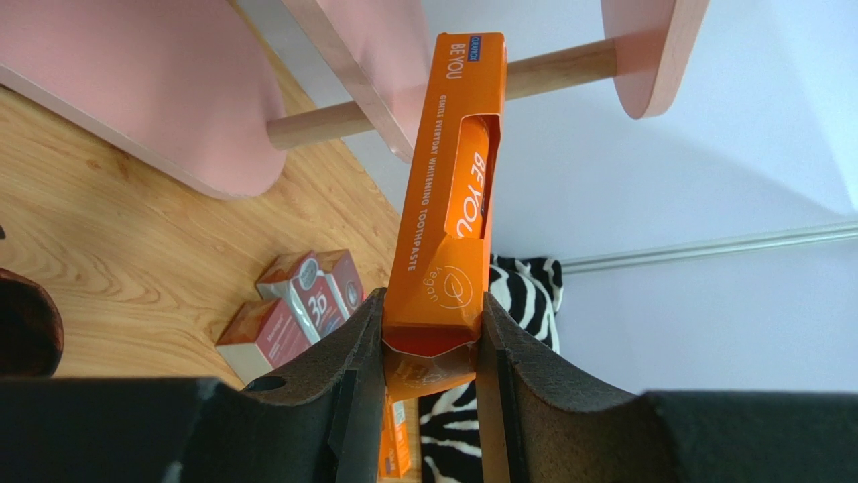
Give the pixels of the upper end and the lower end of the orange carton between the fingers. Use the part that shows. (473,29) and (418,404)
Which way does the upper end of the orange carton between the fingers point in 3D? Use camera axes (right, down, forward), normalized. (0.14, -0.85, 0.51)
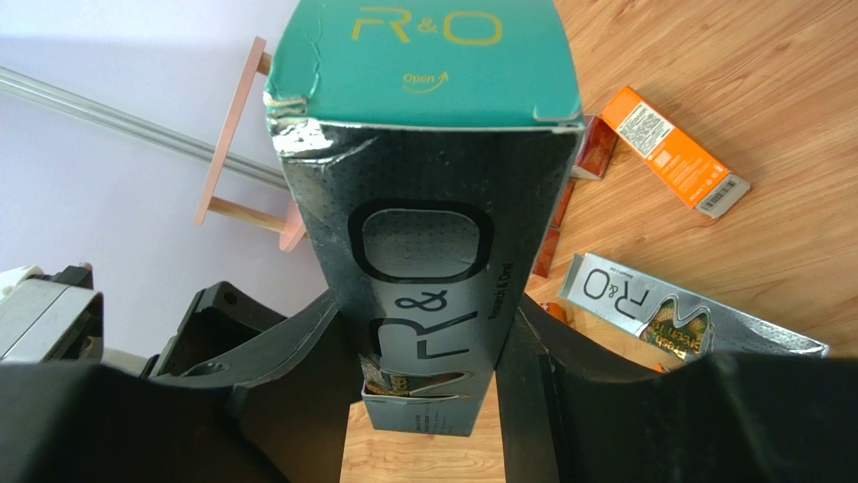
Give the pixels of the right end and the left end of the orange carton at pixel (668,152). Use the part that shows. (730,207) and (610,100)
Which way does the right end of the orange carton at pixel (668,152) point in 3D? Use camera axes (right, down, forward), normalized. (0.17, 0.66, -0.73)
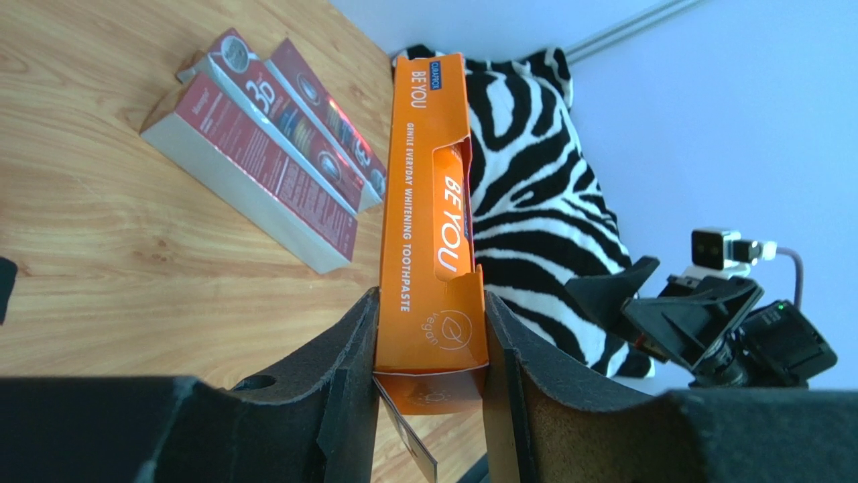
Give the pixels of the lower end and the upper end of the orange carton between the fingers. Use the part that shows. (430,414) and (428,55)
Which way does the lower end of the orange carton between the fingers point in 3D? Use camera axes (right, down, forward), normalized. (0.01, 0.80, -0.60)
